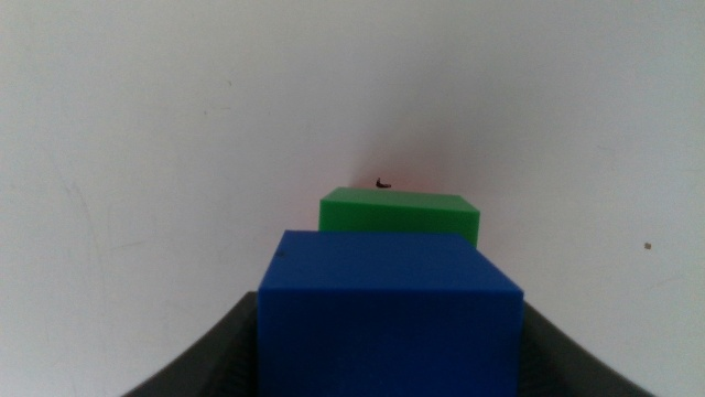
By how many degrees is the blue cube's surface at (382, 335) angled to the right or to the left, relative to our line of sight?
6 degrees right
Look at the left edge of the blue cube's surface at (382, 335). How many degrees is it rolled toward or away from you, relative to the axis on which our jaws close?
2 degrees toward
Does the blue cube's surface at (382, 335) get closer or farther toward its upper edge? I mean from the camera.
closer
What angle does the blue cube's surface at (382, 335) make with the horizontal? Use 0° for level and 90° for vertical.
5 degrees
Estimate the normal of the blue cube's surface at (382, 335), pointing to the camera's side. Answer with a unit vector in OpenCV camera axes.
[0.03, 0.12, -0.99]
